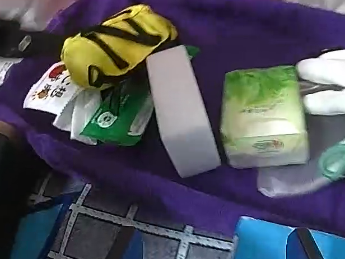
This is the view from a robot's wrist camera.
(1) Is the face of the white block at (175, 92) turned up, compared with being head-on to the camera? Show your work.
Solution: Normal (right, down, forward): (-0.24, -0.57, -0.79)
Result: yes
